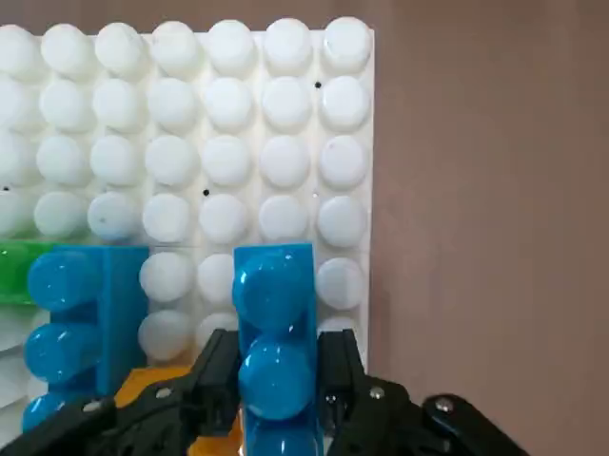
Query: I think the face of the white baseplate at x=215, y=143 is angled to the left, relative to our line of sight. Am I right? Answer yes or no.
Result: yes
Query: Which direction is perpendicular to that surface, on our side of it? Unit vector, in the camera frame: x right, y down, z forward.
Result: x=-0.09, y=-0.04, z=-0.99
